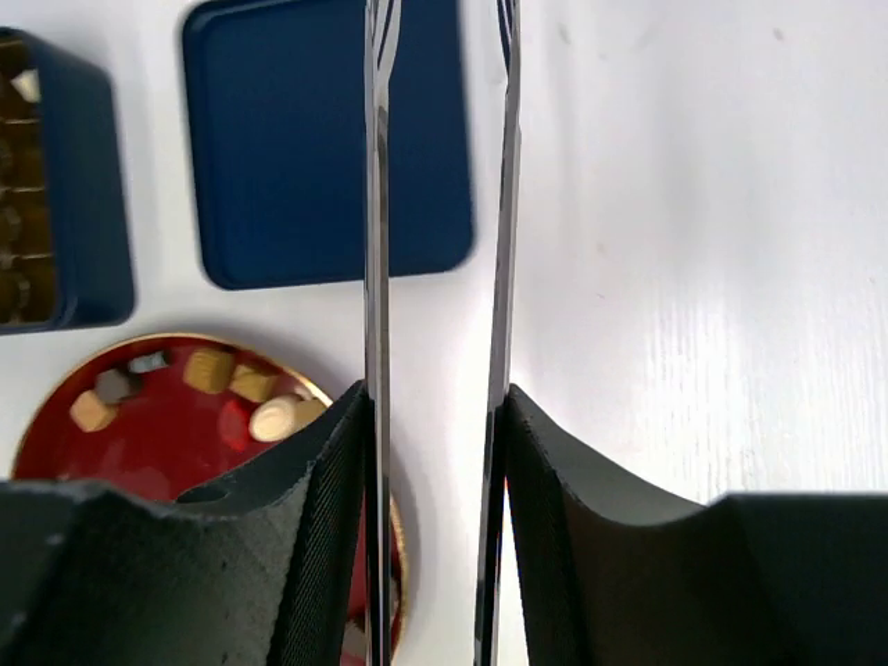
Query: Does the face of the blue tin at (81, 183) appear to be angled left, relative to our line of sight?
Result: No
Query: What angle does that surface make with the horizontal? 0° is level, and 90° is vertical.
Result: 89°
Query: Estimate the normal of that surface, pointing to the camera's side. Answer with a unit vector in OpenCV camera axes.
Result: (0.98, -0.07, -0.19)
